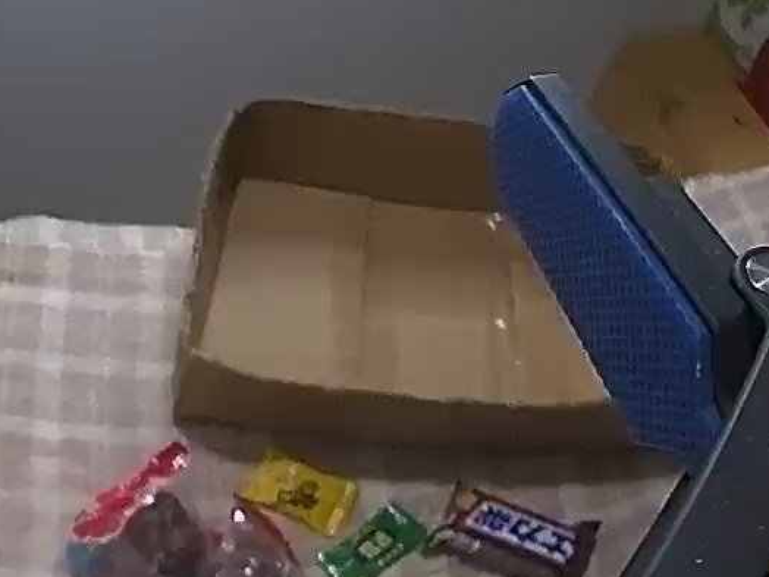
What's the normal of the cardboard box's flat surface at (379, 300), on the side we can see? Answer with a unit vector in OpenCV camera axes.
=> [0.25, -0.55, -0.80]
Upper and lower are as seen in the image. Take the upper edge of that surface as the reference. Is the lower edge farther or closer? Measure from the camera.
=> Closer
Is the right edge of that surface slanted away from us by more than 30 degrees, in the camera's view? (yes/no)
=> No
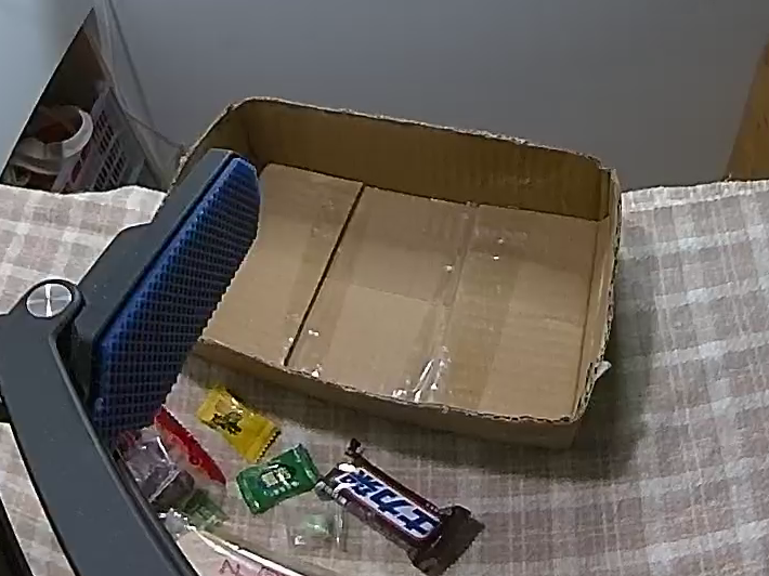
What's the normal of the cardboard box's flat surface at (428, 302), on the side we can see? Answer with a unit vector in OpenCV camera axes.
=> [-0.16, -0.46, -0.87]
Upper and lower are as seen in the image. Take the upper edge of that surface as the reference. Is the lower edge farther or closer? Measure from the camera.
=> Closer
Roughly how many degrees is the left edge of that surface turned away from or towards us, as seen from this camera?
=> Away by 7 degrees
